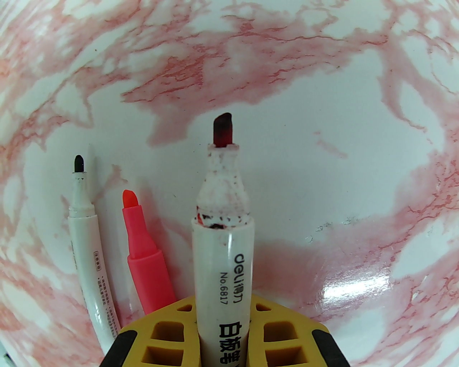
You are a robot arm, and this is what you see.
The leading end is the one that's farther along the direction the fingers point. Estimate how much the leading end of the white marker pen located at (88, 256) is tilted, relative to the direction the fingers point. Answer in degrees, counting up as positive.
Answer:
63
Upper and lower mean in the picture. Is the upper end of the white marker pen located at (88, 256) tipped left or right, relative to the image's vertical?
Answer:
Left.
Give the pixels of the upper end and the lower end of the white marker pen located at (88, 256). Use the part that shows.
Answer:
(79, 155) and (115, 352)
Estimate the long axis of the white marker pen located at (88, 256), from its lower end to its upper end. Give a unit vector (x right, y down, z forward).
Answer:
[-0.07, -1.00, 0.00]
